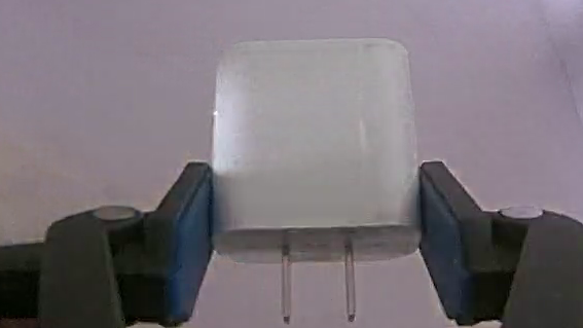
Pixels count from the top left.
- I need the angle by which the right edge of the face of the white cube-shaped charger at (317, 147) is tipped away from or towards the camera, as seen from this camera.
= towards by 2 degrees
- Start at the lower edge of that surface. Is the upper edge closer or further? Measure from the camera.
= further
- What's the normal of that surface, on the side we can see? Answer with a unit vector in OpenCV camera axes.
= (-0.06, -0.43, -0.90)
